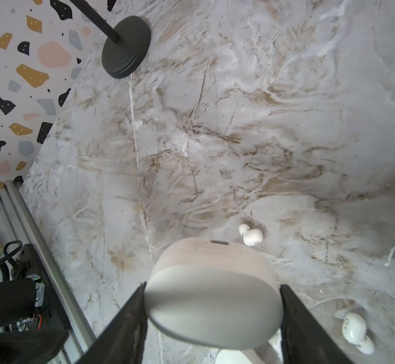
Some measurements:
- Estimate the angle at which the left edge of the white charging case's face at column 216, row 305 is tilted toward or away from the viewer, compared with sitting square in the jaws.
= 4° away from the viewer
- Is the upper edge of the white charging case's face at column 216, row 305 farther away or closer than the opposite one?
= closer
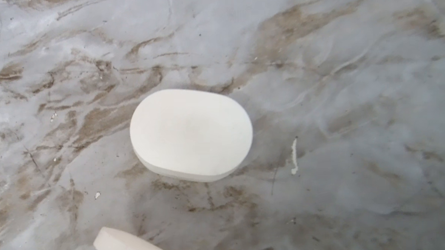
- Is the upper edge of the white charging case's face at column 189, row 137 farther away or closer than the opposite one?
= farther away
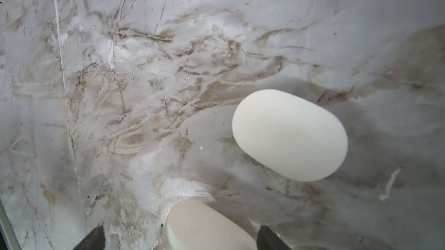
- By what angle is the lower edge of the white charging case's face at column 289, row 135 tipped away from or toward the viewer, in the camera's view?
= 3° toward the viewer
